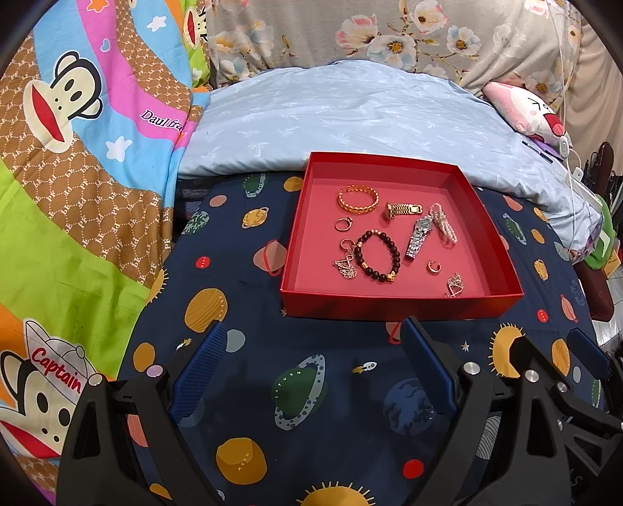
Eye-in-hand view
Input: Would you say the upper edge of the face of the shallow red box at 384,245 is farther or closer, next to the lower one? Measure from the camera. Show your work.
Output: Normal (right, down, forward): [-0.04, -0.62, -0.78]
Result: Farther
